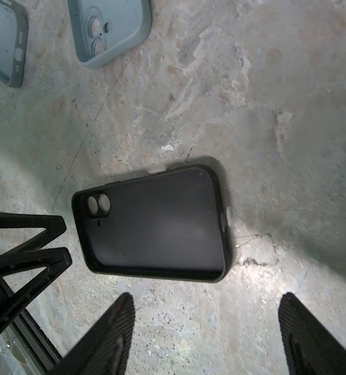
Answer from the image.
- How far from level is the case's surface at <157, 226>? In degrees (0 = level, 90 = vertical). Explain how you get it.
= Normal (right, down, forward): [-0.57, 0.12, -0.81]
Up: [-0.59, 0.12, -0.80]
Result: 1 degree
